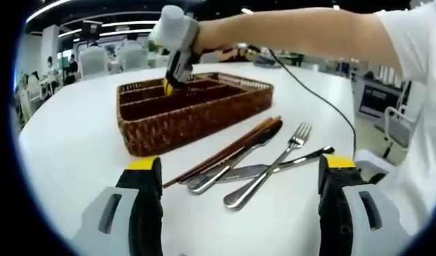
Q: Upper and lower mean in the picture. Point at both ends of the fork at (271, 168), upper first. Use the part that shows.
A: (309, 124) and (227, 207)
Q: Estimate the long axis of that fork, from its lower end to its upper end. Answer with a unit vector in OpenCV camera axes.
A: (0.76, -0.32, 0.56)
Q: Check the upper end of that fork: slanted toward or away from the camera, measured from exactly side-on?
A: Away.
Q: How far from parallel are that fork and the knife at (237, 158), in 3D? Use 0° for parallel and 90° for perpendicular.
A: 3°.
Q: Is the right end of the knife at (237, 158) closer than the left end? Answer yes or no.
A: No.
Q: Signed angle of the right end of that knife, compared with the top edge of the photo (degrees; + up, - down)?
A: 36
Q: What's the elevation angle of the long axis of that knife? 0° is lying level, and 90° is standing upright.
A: 0°.
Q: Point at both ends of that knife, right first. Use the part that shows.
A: (282, 121) and (189, 189)
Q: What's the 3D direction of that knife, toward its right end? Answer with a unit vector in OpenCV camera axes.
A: (0.73, -0.35, 0.59)
